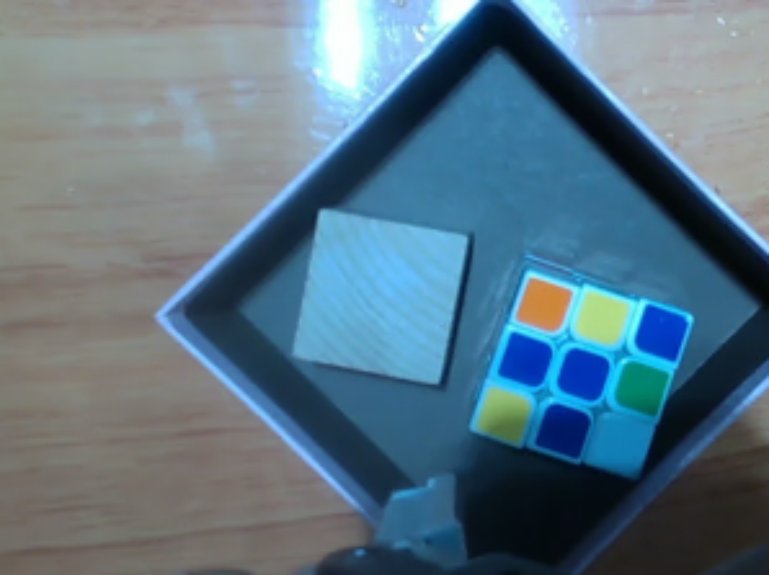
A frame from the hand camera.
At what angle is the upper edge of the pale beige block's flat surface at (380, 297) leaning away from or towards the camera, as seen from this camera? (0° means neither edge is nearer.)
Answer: towards the camera by 5 degrees
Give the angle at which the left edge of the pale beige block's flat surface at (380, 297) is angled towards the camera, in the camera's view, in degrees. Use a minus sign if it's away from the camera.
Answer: -4
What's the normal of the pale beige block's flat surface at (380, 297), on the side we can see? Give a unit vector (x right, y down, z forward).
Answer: (-0.07, 0.08, -0.99)
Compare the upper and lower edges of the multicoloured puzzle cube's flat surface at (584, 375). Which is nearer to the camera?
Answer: the upper edge
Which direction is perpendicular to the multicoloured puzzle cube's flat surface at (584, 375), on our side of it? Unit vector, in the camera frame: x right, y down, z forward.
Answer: (-0.09, 0.08, -0.99)
